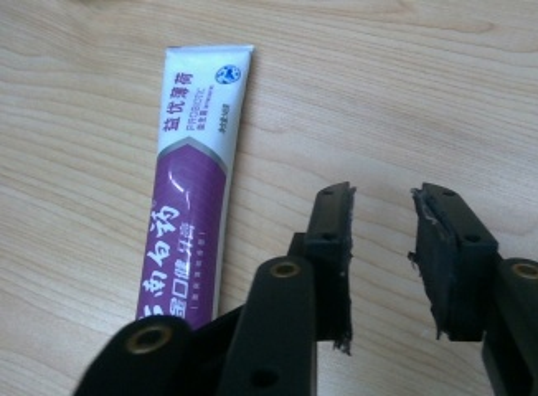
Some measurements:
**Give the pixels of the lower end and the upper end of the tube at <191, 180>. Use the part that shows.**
<172, 327> and <212, 34>

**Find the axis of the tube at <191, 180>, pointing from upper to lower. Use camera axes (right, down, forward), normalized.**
x=-0.04, y=0.92, z=-0.40

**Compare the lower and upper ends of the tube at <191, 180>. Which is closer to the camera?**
Lower

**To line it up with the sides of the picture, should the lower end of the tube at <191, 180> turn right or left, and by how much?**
Turn it 8° right

